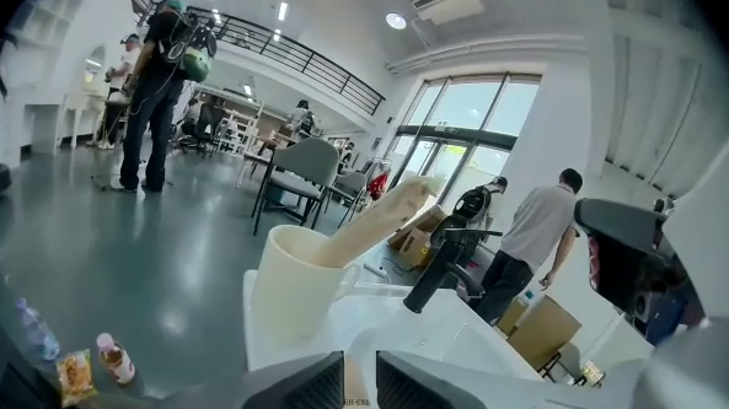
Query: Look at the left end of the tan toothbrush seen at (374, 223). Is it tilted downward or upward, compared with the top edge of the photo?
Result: downward
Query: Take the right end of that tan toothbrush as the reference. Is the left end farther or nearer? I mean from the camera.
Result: farther
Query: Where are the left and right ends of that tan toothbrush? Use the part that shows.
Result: (316, 268) and (436, 177)
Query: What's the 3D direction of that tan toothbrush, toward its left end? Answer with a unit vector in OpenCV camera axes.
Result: (-0.75, 0.62, 0.23)
